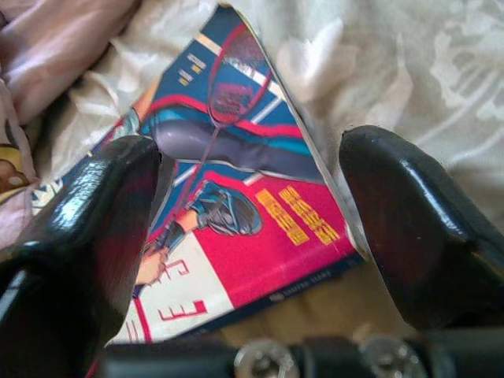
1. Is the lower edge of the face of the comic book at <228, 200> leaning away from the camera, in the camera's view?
no
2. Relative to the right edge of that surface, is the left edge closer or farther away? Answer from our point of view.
farther away
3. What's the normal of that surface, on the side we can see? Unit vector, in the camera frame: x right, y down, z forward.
(-0.55, -0.33, -0.77)
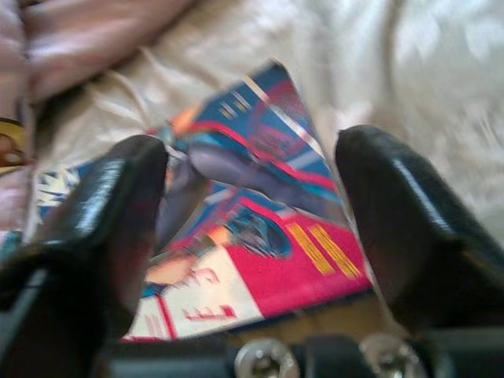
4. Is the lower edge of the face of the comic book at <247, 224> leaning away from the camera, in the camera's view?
no
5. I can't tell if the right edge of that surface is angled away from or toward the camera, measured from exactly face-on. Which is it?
toward the camera
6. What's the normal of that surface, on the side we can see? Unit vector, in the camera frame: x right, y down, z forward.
(-0.36, -0.47, -0.81)
